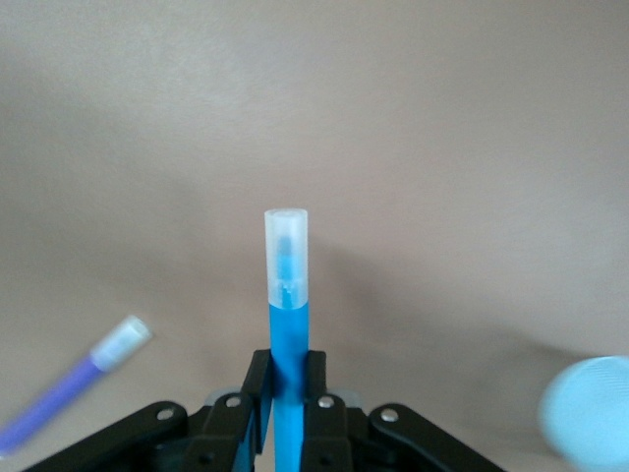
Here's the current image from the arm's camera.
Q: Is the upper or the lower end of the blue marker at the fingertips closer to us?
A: the upper end
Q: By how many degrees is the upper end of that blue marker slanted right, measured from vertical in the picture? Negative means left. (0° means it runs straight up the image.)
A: -1
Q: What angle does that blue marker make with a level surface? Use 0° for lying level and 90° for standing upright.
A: 2°
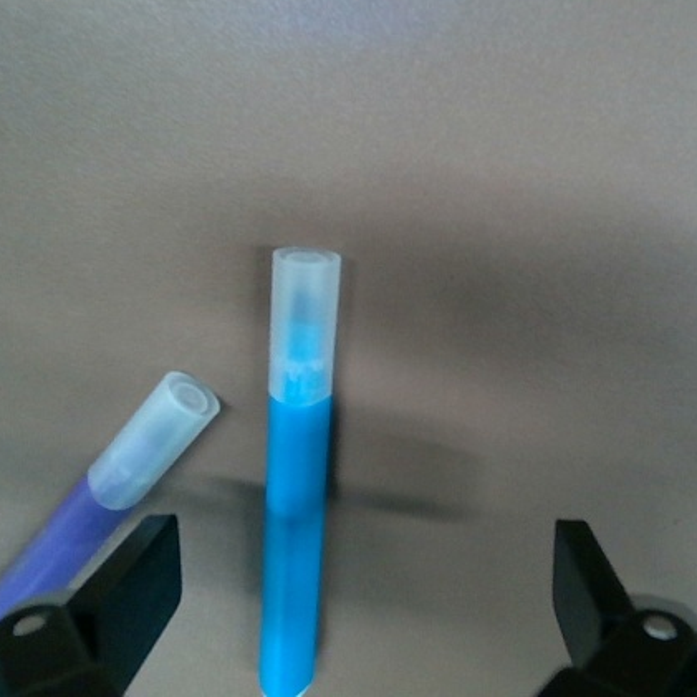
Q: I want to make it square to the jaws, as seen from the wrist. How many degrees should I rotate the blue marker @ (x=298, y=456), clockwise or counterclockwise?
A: turn it counterclockwise by 6°
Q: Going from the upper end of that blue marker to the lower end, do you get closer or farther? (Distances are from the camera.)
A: farther
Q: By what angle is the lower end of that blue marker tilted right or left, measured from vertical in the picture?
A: left by 3°
